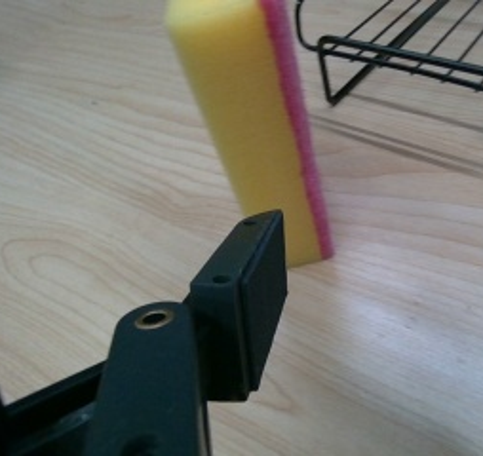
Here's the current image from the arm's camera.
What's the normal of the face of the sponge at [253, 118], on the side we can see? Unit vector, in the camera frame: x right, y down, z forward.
x=0.01, y=0.75, z=-0.66
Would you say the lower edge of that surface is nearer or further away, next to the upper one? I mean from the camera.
Further away
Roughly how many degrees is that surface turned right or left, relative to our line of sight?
1° right
